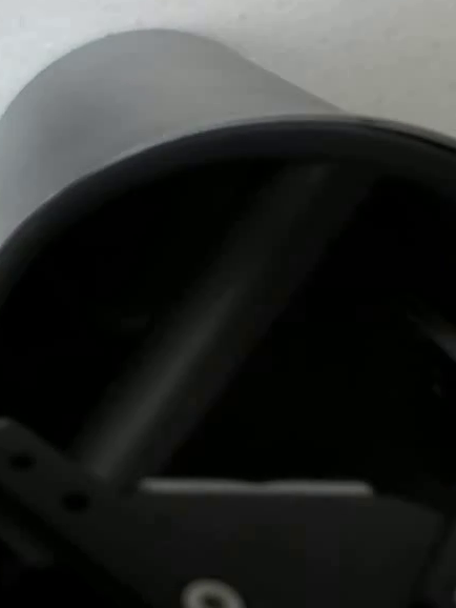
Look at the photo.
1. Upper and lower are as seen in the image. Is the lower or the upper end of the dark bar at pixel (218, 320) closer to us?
The upper end.
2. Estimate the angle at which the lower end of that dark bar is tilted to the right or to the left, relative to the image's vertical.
To the left by 36 degrees.
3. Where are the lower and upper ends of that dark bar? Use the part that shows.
(100, 480) and (338, 157)
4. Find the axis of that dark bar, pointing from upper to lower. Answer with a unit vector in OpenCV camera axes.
[-0.57, 0.80, 0.20]
